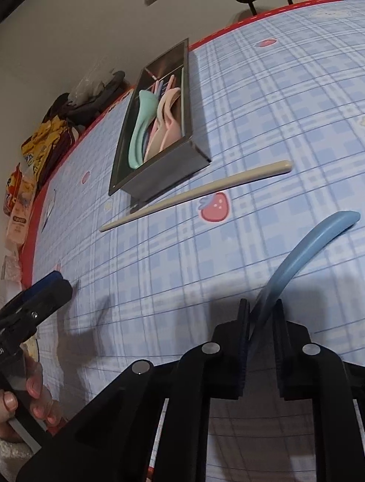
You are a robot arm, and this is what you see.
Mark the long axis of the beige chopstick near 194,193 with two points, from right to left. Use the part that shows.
292,165 and 99,231

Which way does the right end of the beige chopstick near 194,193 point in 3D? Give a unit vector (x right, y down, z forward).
[0.76, -0.17, -0.63]

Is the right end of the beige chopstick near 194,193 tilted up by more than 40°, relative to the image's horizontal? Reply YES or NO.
NO

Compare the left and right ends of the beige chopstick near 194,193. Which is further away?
Left.

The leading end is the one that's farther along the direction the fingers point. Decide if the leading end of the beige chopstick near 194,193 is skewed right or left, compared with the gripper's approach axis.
Left.

